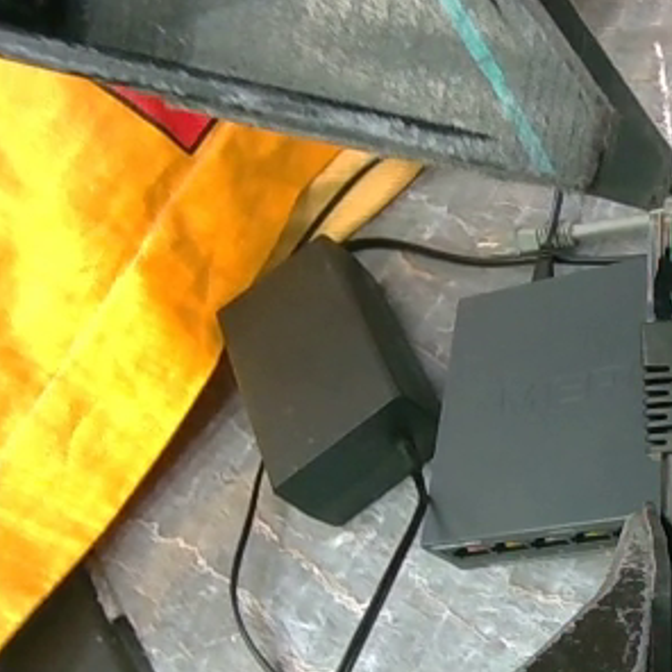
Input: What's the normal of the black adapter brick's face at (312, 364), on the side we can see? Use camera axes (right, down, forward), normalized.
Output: [-0.61, -0.51, -0.60]
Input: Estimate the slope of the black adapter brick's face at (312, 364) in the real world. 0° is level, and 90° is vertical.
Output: 0 degrees
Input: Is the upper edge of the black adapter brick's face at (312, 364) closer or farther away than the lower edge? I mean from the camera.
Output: Farther away
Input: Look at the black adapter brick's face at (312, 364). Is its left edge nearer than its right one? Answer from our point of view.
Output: No
